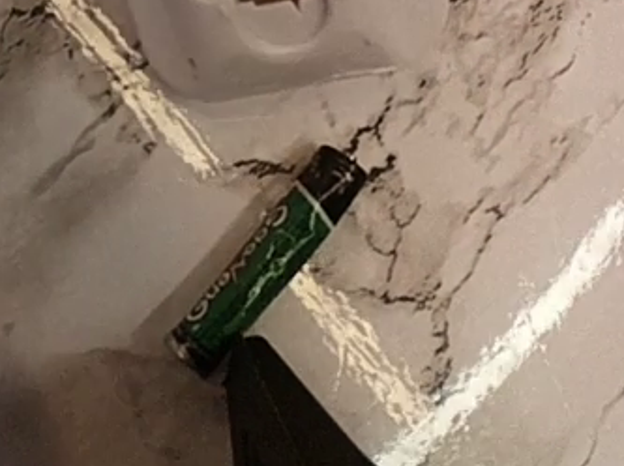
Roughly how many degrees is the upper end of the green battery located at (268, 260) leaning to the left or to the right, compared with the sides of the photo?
39° right
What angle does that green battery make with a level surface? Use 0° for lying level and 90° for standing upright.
1°
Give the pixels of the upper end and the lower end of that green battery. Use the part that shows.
(347, 156) and (183, 361)
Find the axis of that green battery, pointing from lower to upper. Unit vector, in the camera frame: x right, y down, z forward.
(0.60, -0.80, 0.07)
